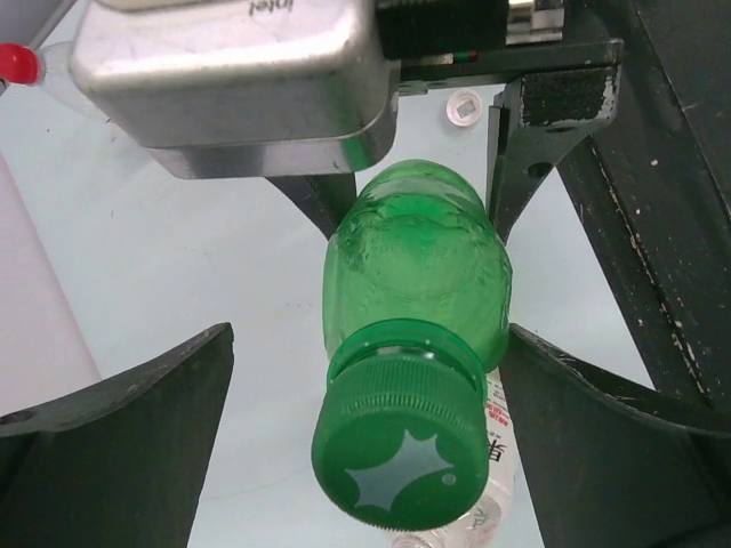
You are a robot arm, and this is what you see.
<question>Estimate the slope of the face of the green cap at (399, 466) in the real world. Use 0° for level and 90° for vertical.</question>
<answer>22 deg</answer>
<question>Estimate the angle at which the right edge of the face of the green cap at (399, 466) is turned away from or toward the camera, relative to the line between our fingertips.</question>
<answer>2 deg toward</answer>
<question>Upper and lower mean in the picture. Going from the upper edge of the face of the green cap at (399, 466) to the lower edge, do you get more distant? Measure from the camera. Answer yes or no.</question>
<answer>yes</answer>
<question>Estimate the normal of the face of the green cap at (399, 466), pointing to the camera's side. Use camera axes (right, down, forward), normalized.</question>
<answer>x=-0.05, y=0.24, z=-0.97</answer>
